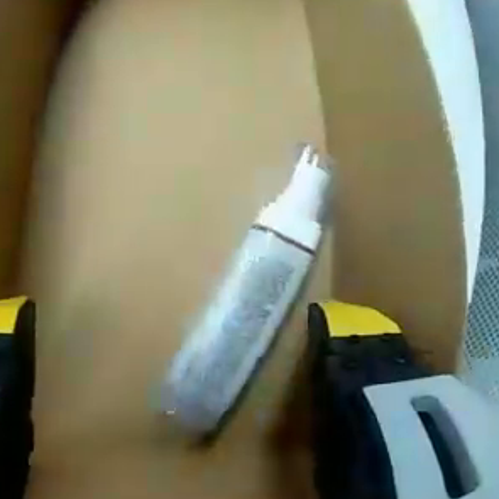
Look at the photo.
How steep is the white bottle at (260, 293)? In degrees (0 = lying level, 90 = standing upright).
0 degrees
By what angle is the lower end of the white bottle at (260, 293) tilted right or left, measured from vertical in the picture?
Left by 26 degrees
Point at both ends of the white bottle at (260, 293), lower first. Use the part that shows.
(183, 427) and (320, 150)
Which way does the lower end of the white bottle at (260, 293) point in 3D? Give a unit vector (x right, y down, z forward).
[-0.42, 0.89, -0.16]
